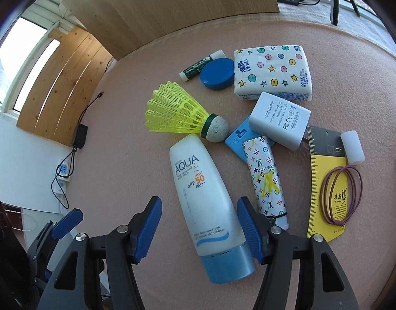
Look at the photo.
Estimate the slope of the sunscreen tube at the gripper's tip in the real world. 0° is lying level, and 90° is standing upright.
2°.
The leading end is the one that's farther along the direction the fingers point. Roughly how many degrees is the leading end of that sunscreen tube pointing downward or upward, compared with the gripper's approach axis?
48° up.
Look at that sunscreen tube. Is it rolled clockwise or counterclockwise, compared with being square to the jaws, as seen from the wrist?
CCW.
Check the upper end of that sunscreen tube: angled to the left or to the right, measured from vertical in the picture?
Left.
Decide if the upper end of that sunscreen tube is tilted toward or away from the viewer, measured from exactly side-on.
Away.
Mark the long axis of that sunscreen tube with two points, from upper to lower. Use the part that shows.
183,136 and 233,281
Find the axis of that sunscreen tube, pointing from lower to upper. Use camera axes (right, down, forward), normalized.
(-0.30, -0.83, 0.47)
